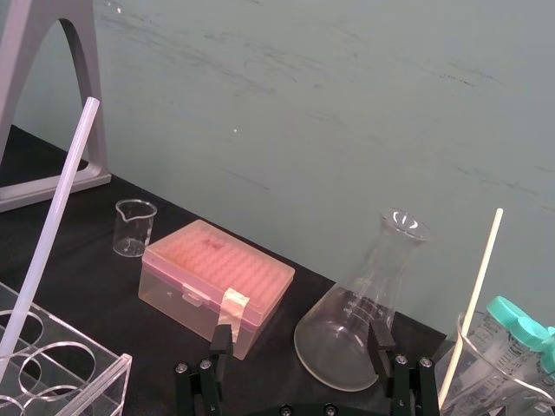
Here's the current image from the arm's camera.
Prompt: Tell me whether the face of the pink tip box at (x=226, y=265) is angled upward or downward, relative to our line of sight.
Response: upward

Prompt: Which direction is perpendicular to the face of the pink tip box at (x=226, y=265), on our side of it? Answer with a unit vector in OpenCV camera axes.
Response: [0.32, -0.85, -0.42]

